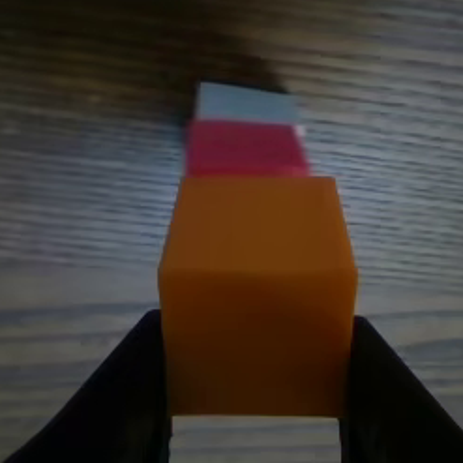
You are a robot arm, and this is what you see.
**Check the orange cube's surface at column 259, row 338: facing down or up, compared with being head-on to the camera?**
Down

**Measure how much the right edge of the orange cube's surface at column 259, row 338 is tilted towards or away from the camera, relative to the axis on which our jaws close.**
3° away from the camera

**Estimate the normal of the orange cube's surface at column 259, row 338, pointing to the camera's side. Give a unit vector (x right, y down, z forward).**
x=-0.03, y=0.46, z=-0.89

